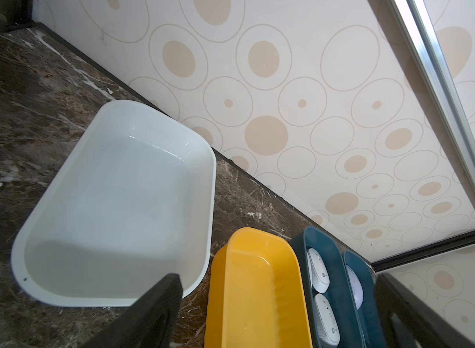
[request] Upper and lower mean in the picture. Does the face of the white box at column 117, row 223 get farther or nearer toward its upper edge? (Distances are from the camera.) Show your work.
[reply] Normal (right, down, forward): x=0.60, y=-0.50, z=-0.63
Result: Farther.
